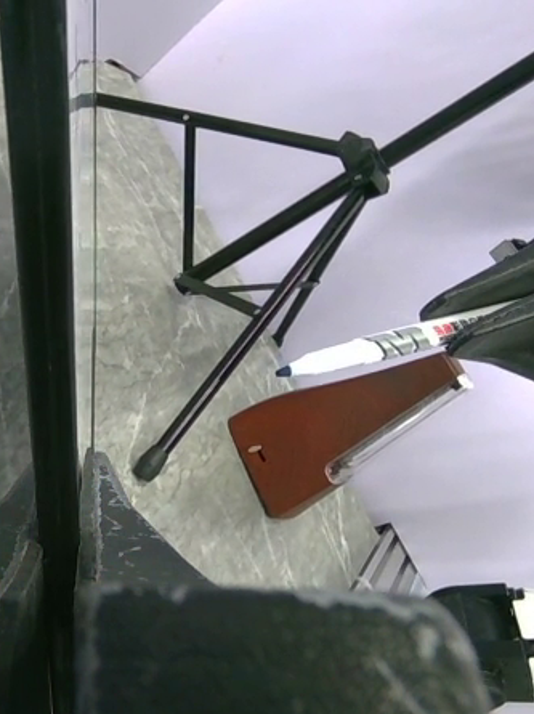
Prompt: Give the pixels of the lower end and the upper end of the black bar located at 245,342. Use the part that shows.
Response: 139,478 and 362,191

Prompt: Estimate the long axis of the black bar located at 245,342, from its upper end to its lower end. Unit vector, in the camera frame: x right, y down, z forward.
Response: (-0.55, 0.74, -0.37)

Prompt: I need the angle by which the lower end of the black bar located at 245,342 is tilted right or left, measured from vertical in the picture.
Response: Left by 38 degrees.

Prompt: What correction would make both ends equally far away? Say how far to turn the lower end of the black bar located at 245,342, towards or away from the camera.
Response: Turn it away from the camera by 24 degrees.

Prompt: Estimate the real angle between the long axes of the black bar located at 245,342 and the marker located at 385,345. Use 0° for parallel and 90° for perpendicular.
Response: 35 degrees.

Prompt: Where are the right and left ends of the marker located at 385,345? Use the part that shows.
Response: 511,310 and 276,375

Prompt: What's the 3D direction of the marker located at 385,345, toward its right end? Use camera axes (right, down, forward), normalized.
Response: (0.83, -0.22, 0.51)

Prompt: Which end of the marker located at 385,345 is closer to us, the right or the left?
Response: Left.

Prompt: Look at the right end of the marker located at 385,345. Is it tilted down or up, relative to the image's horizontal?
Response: Up.

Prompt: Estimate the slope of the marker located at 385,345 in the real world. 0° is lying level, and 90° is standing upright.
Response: 37 degrees.

